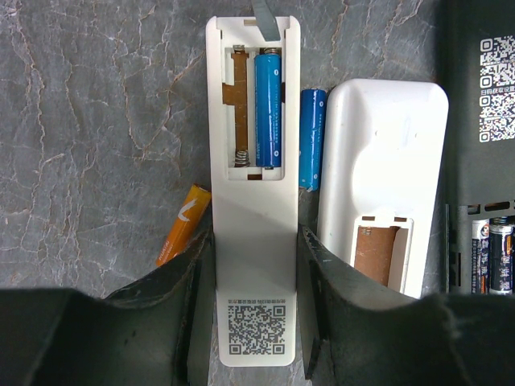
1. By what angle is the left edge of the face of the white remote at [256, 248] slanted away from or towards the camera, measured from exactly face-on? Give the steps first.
Normal (right, down, forward): (0.00, 0.21, -0.98)
Result: 0 degrees
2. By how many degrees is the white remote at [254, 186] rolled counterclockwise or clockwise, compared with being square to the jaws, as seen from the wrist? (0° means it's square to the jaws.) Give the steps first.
Ends: upper [248, 0]; lower [260, 367]
Axis, lower to upper (right, down, forward): (-0.03, -0.98, -0.18)
Fingers: (0.00, -0.76, 0.65)
Result: 2 degrees counterclockwise
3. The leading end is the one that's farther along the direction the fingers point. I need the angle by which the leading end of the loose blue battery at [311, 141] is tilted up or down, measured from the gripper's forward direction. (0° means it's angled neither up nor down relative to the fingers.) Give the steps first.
Ends: upper [313, 88]; lower [309, 190]
Axis, lower to upper (right, down, forward): (0.02, -0.99, -0.13)
Fingers: (0.00, -0.76, 0.65)
Result: 48 degrees up
